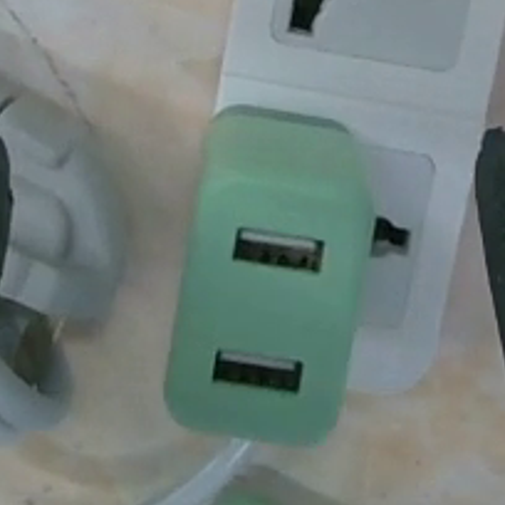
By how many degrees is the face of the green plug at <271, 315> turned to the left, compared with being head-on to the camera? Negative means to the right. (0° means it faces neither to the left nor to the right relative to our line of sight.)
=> 0
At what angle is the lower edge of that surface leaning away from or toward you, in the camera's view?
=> 23° away from me
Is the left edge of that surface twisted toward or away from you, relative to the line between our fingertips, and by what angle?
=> 0°
